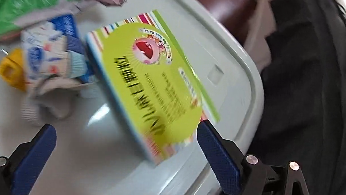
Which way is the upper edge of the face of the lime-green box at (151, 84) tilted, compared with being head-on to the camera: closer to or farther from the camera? farther
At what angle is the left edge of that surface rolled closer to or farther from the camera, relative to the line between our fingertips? 7° closer
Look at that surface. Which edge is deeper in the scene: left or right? right
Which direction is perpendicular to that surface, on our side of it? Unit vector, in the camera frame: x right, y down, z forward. x=0.39, y=-0.17, z=-0.90
